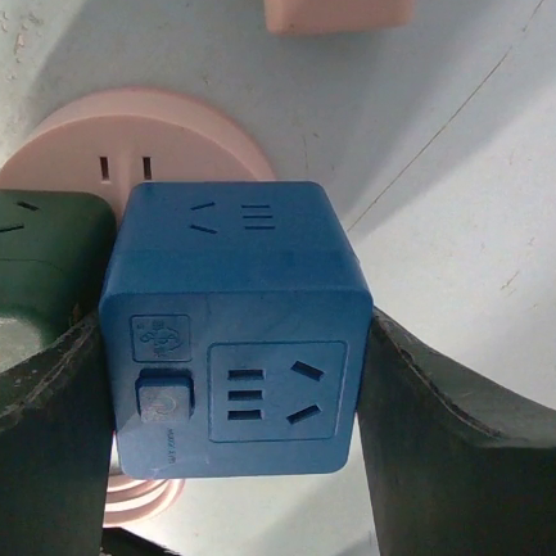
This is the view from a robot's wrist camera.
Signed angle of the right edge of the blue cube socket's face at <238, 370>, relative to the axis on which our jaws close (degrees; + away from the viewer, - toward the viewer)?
4

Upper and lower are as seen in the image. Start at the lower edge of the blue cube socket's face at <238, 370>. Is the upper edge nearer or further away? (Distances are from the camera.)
nearer

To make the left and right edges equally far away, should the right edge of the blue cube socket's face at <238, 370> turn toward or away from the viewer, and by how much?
turn it 4° toward the viewer

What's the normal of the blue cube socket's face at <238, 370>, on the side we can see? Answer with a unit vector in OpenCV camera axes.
x=0.12, y=0.52, z=-0.84

